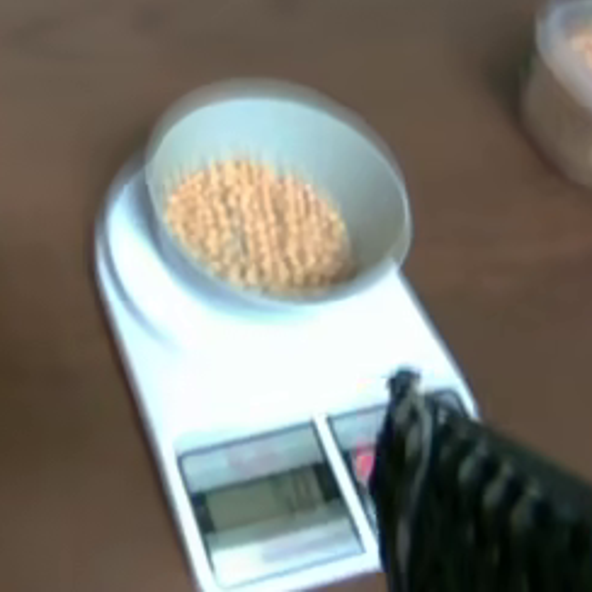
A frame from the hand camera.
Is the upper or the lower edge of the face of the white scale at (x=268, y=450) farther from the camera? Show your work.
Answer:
Normal (right, down, forward): x=0.35, y=-0.40, z=-0.85
Result: upper
